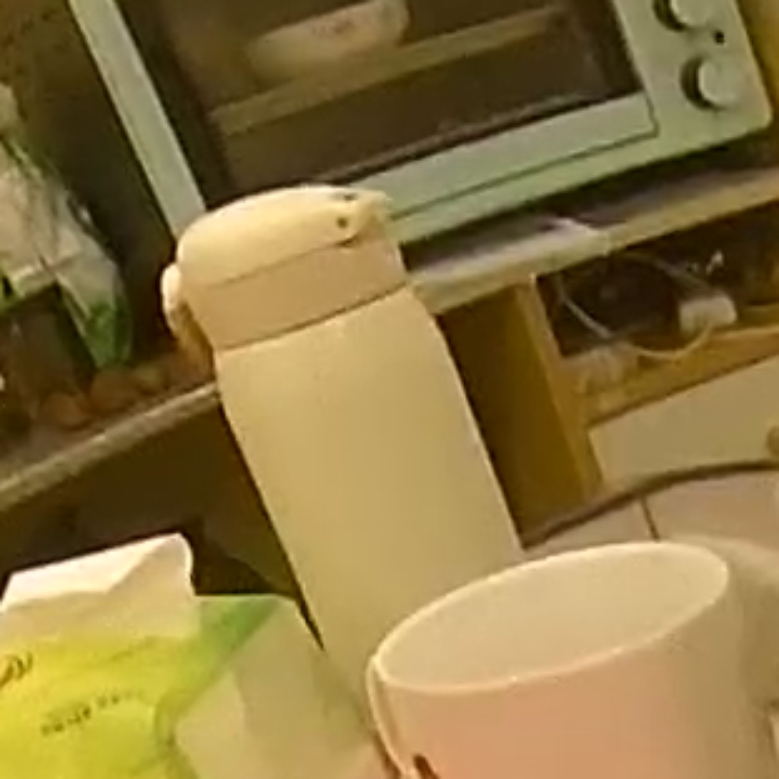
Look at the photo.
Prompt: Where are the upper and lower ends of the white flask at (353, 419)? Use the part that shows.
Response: (268, 190) and (435, 653)

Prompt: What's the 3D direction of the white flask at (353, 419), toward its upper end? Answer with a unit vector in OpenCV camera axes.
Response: [-0.31, -0.95, -0.09]

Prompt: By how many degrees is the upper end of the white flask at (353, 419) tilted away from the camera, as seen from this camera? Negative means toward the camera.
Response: -6

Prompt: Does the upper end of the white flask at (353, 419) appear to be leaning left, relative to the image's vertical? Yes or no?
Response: yes

